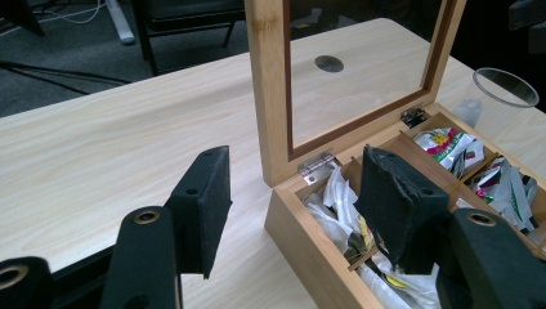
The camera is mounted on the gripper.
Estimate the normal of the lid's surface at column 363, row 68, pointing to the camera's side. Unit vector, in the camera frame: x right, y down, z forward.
(0.57, 0.46, -0.68)
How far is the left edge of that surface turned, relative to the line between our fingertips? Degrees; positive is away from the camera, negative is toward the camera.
-35
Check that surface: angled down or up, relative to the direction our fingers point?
down
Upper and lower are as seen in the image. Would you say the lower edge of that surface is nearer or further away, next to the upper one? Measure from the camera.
further away
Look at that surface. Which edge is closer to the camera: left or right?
left
